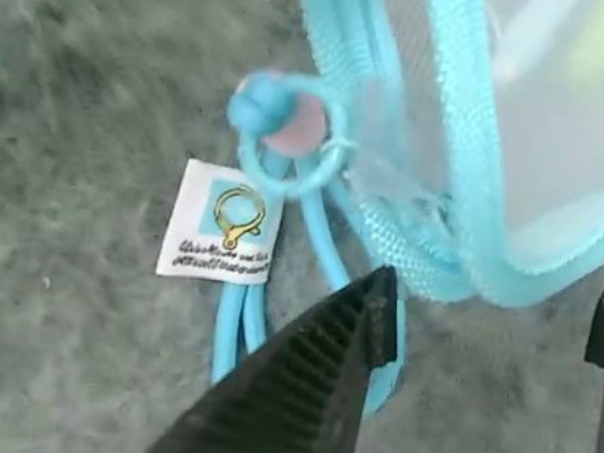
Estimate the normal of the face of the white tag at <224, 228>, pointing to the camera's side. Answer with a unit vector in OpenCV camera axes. x=0.11, y=0.00, z=-0.99
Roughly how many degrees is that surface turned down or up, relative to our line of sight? 0°
